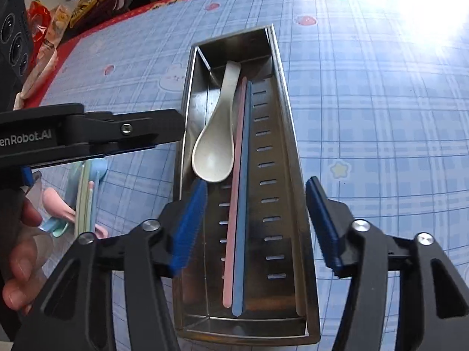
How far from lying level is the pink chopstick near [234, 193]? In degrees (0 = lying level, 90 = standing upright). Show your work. Ends: upper [244, 77]; lower [227, 307]
Axis, lower to upper (right, down, forward): x=0.08, y=-0.95, z=0.30
Up: x=-0.31, y=-0.30, z=-0.90
Result: 1 degree
